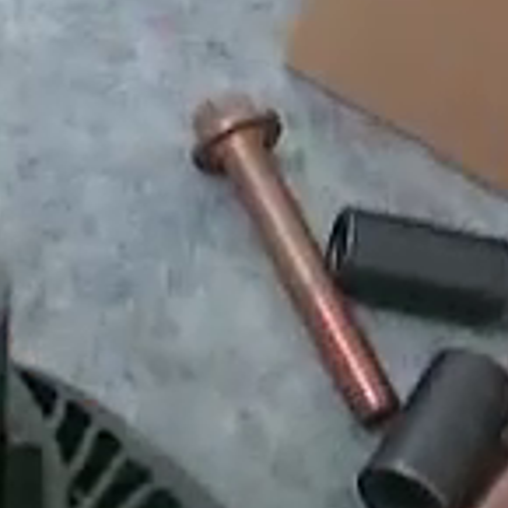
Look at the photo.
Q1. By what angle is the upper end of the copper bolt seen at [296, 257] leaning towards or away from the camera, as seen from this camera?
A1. Away from the camera by 23°.

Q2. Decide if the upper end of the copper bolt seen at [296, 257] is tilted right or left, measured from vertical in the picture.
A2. Left.

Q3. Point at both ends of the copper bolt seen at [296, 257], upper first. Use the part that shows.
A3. [214, 98] and [383, 422]

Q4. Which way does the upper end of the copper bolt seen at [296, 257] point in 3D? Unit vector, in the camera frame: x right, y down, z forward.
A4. (-0.40, -0.83, 0.39)

